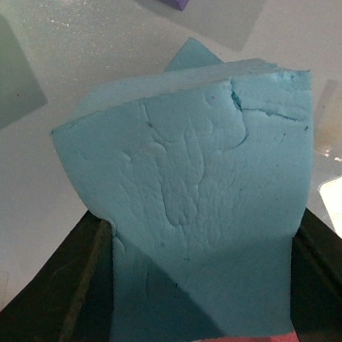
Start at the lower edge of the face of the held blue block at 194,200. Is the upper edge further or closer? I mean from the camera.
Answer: closer
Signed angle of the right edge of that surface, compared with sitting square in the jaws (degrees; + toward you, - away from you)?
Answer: 4
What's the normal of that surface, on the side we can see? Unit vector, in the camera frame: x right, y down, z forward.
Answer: x=-0.02, y=0.30, z=-0.95
